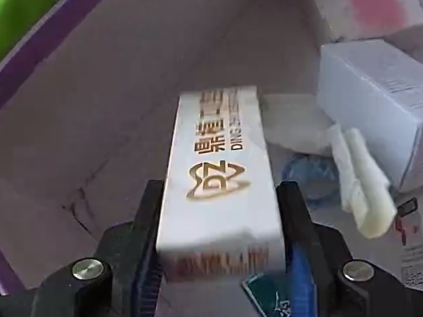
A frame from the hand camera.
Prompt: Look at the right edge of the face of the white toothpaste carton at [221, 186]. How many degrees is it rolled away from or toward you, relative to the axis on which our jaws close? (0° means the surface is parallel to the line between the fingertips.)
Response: toward by 5°

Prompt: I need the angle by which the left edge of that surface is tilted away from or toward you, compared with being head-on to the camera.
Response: away by 5°

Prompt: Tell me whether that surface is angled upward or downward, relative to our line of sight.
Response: up

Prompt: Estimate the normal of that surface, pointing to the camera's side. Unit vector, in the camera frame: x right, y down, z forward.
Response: (-0.08, -0.72, -0.69)

